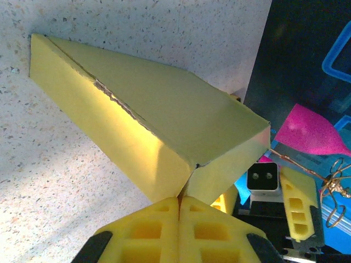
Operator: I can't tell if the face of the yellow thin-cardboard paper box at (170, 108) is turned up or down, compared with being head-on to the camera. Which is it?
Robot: Up
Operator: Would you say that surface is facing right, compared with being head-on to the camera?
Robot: Yes
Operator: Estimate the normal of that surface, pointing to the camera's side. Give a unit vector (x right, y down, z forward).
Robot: (0.42, -0.80, -0.42)
